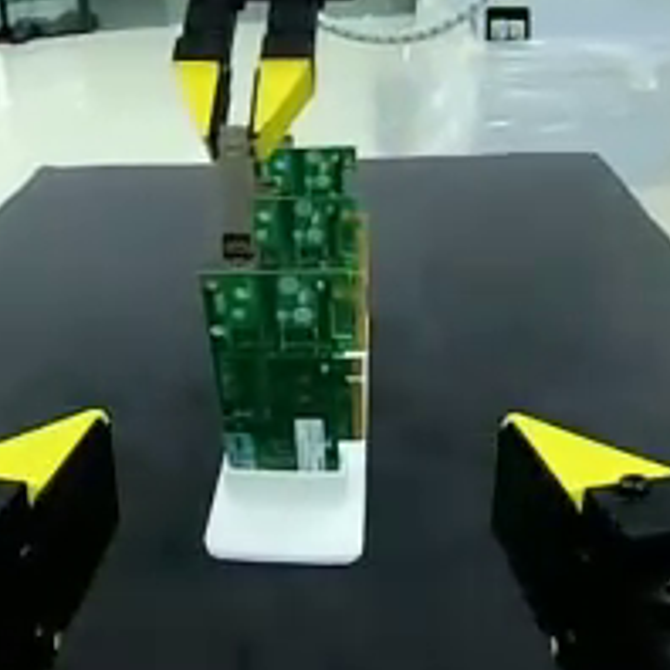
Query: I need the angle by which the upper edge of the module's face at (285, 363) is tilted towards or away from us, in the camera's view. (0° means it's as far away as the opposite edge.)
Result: 36° towards.
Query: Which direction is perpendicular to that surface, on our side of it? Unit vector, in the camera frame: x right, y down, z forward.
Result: [0.00, 0.55, -0.83]
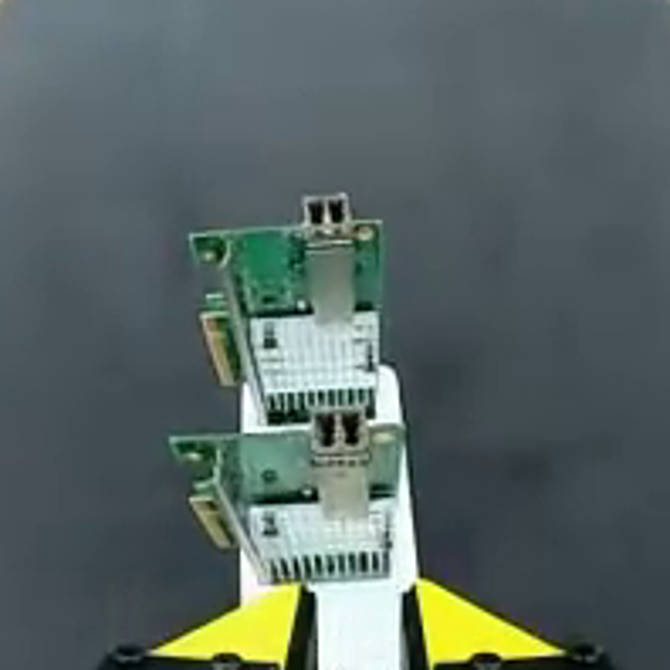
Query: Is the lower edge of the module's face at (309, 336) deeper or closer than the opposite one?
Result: Deeper.
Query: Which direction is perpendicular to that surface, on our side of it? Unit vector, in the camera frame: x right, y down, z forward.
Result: [0.01, 0.80, -0.60]
